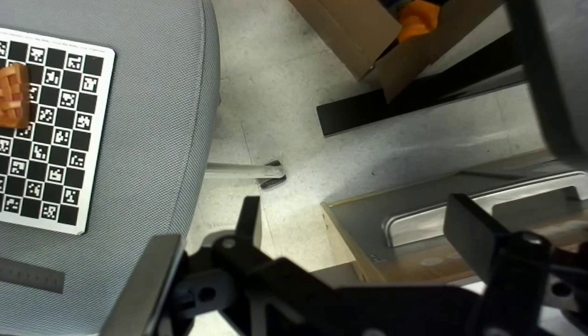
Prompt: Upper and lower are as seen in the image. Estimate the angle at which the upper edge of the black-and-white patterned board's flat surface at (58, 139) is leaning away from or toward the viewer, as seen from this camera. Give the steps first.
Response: Normal (right, down, forward): (0.01, 0.07, -1.00)
Result: 0 deg

